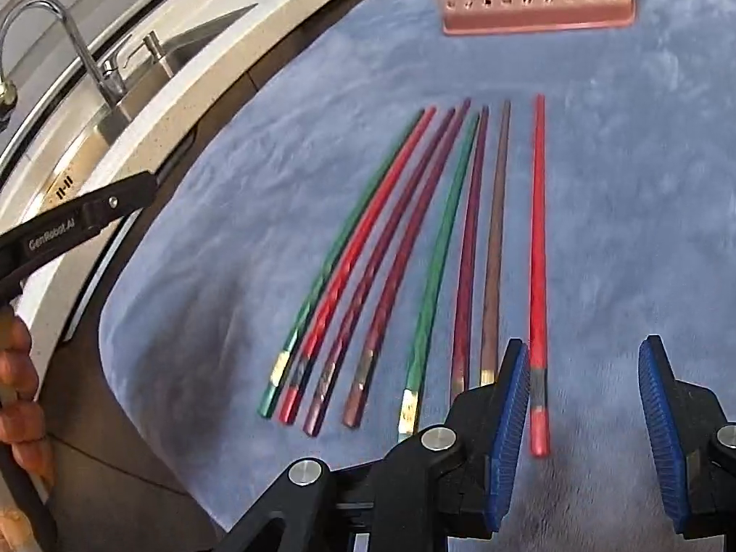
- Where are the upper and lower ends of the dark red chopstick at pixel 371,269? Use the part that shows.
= 452,109 and 309,435
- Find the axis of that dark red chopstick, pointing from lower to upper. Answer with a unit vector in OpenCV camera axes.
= x=0.39, y=-0.85, z=0.35
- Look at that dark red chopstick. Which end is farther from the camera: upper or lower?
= Upper.
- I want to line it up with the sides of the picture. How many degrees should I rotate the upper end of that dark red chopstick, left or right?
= Turn it left by 24°.
